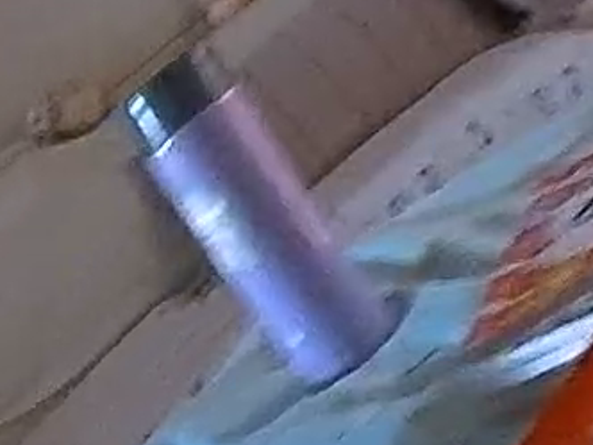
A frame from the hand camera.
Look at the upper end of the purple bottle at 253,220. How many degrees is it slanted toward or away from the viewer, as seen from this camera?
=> Toward the viewer by 3 deg.
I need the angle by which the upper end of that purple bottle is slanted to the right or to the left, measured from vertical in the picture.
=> To the left by 35 deg.
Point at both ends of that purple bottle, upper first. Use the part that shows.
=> 155,73 and 359,364
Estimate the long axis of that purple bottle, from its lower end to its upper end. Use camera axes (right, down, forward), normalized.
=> x=-0.60, y=-0.79, z=-0.08
